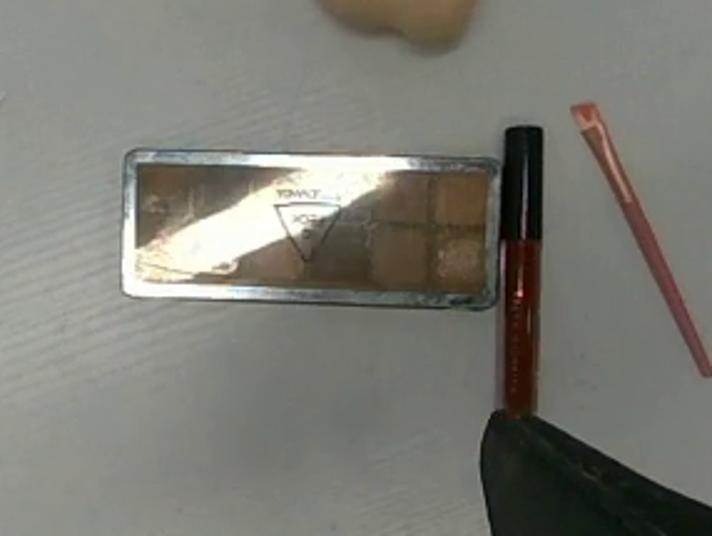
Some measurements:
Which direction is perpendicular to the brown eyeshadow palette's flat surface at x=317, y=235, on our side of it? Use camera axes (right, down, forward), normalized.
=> [0.06, -0.02, -1.00]
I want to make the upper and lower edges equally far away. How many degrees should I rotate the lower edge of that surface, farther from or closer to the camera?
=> turn it 3 degrees farther from the camera
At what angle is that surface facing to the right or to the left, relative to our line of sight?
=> 1 degree right
